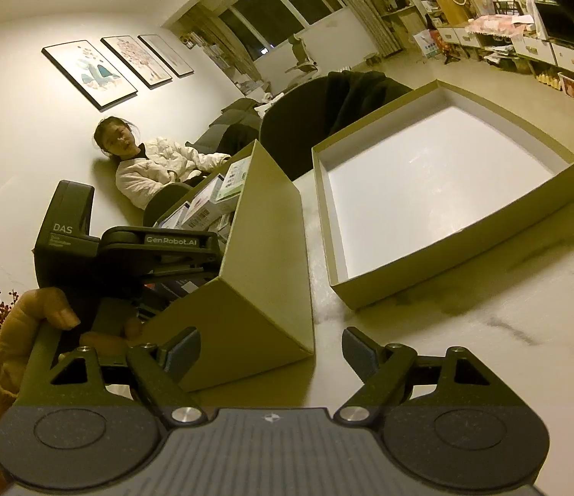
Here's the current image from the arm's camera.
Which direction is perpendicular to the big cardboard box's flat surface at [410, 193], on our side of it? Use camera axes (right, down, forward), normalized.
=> (-0.57, -0.62, -0.54)
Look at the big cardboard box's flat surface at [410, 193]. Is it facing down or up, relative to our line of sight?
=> Up.
